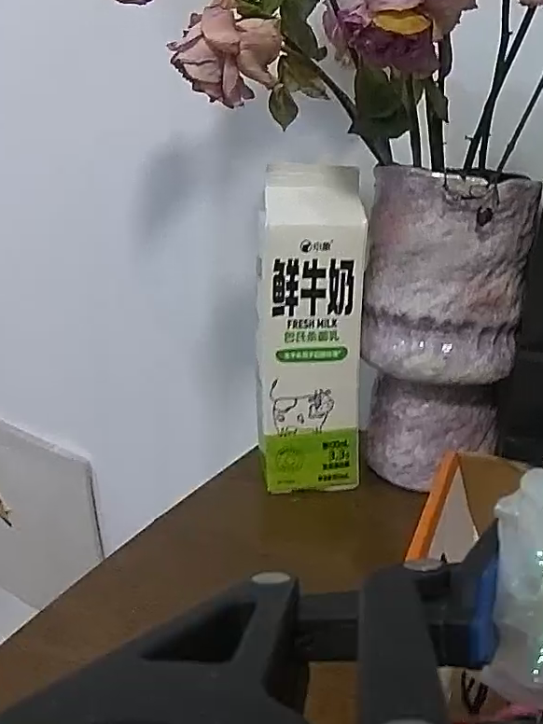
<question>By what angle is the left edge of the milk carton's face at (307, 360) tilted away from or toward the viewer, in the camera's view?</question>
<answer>toward the viewer by 8°</answer>
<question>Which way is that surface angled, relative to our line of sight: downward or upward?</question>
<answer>downward</answer>
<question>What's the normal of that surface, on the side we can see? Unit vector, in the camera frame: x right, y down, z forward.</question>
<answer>[0.08, 0.29, -0.95]</answer>
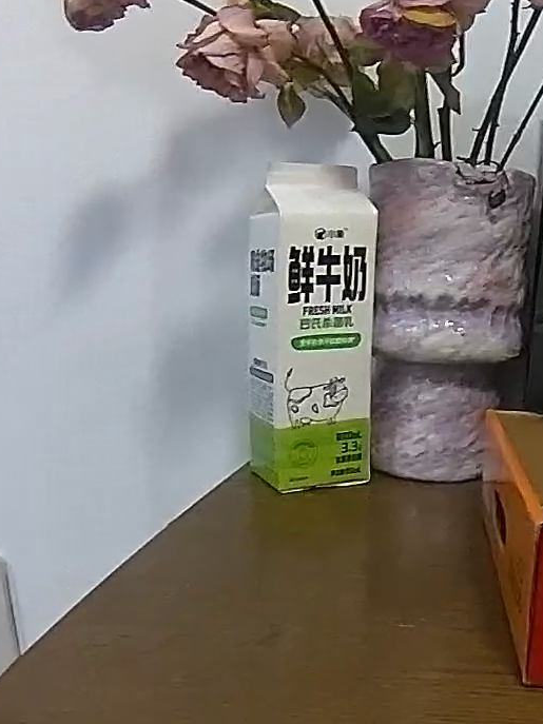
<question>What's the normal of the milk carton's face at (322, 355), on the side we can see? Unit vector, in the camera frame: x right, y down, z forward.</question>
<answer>[0.30, 0.11, -0.95]</answer>
